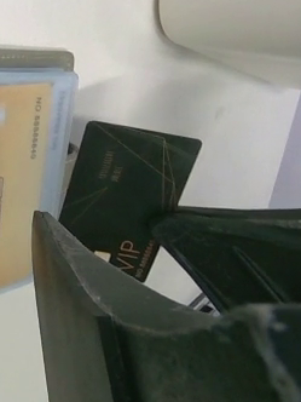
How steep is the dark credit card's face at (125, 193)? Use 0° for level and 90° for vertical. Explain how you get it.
Normal (right, down, forward): [0.19, 0.44, -0.88]
Up: [0.87, 0.32, -0.37]
Result: 51°.

